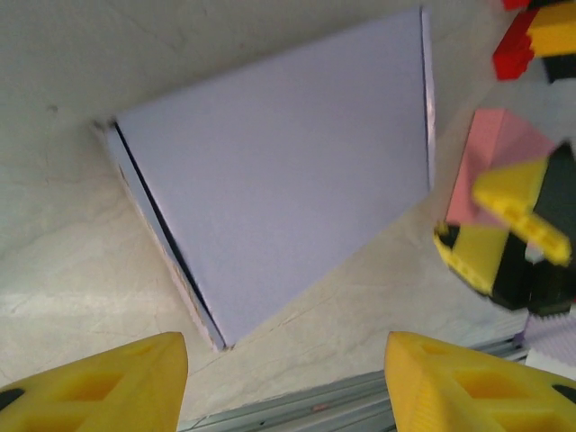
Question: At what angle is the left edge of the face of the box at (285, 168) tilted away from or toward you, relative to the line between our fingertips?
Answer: 38° toward me

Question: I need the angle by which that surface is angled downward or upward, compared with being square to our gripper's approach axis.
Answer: 7° upward

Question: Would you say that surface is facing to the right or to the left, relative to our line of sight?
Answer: To the right

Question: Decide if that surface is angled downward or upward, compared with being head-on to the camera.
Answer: Downward

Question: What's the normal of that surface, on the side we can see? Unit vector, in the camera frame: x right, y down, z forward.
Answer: (0.62, 0.25, -0.74)

